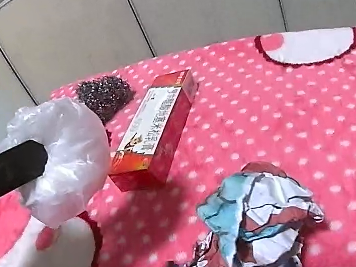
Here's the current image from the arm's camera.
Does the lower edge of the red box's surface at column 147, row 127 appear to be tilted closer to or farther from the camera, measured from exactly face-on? Closer.
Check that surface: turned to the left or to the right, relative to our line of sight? Left.
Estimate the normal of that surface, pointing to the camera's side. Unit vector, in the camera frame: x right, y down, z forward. (-0.38, -0.72, -0.59)
